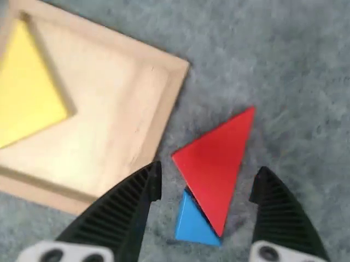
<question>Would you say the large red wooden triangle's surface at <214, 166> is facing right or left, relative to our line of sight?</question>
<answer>right</answer>
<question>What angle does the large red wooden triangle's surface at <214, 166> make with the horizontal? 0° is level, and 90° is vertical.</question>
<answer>1°</answer>
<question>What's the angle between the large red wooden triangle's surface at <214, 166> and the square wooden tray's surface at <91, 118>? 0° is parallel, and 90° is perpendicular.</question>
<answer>1°</answer>
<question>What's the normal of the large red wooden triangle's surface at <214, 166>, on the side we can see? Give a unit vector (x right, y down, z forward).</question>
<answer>[0.08, 0.04, -1.00]</answer>
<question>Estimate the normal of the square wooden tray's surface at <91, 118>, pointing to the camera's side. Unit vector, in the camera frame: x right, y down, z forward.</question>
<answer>[0.08, 0.02, -1.00]</answer>
